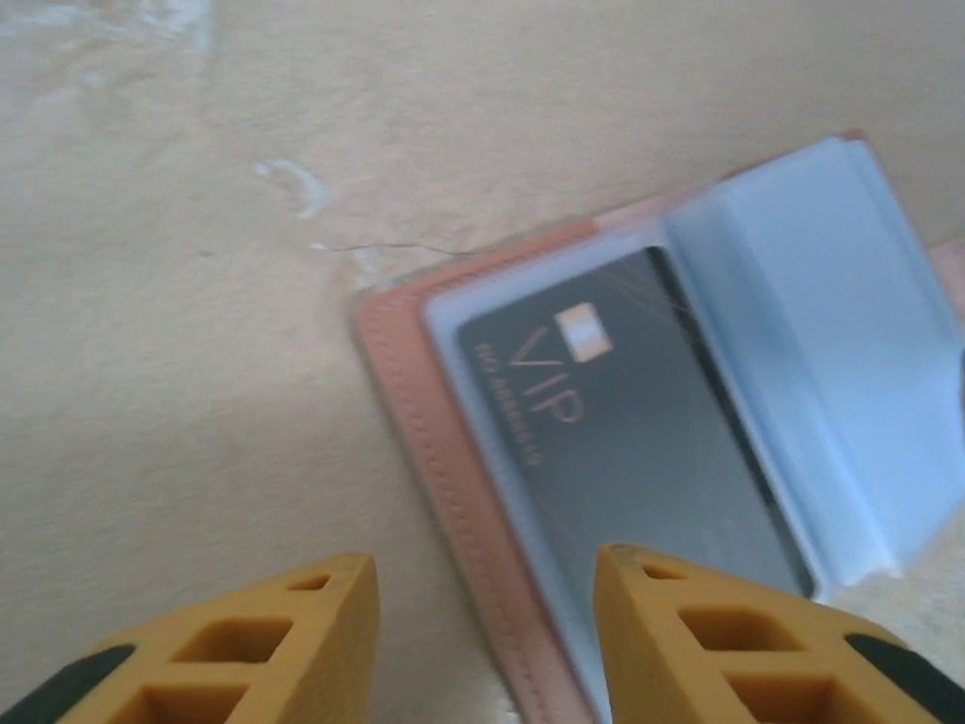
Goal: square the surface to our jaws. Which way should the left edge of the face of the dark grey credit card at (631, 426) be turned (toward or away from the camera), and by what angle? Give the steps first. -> Normal (right, down, forward): (0.31, -0.16, -0.94)
Line between the fingertips: (1.00, 0.01, 0.00)
Result: turn it 18° away from the camera
